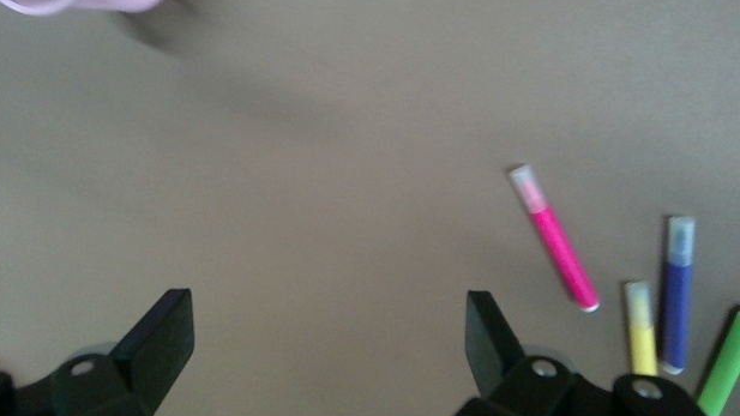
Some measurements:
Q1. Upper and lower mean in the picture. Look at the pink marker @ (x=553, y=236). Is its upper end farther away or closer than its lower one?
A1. closer

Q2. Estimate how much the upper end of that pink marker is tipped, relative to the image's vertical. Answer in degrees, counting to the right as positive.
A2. -27

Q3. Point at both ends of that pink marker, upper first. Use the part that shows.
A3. (x=518, y=168) and (x=592, y=311)

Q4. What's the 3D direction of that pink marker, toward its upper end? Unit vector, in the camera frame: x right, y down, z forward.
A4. (-0.48, -0.84, -0.23)

